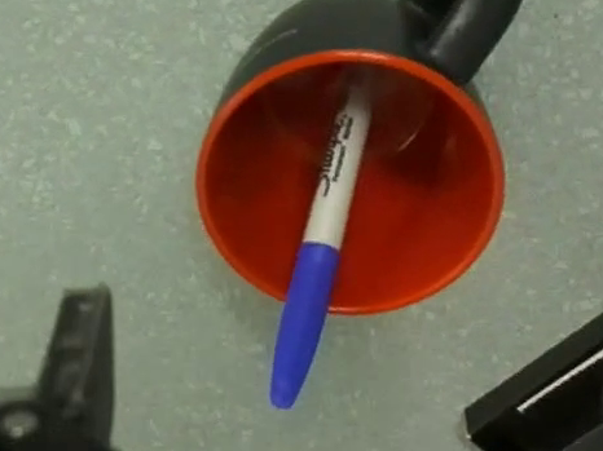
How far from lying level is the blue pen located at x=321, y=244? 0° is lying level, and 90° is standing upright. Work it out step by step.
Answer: Ends: upper x=362, y=81; lower x=280, y=408
Axis, lower to upper (right, down, forward): [0.23, -0.91, 0.34]
Up: [-0.05, 0.52, -0.85]
Result: 51 degrees.
